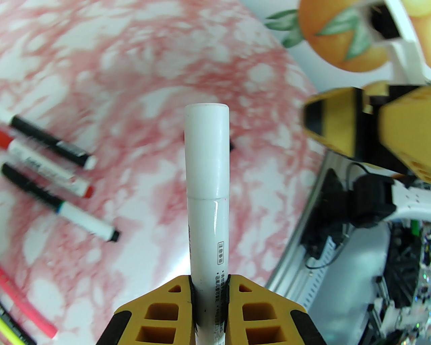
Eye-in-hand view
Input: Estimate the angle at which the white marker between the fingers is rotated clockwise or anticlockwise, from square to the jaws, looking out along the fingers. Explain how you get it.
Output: Ends: upper (207,103); lower (209,344)
Axis, lower to upper (right, down, forward): [0.00, -0.99, -0.12]
Fingers: [-0.07, -0.45, 0.89]
Result: anticlockwise by 1 degree
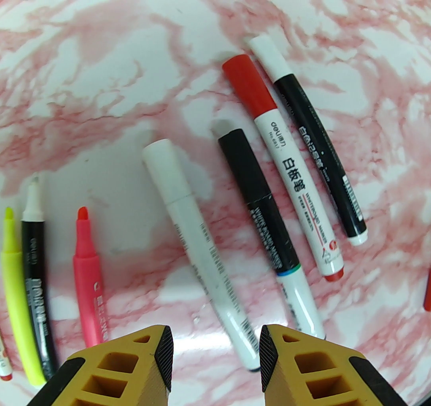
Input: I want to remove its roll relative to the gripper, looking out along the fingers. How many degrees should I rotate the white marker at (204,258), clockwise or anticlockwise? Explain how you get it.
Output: Ends: upper (153,142); lower (259,369)
Axis, lower to upper (right, down, forward): [-0.41, -0.91, -0.01]
Fingers: [-0.04, -0.45, 0.89]
Result: turn it clockwise by 27 degrees
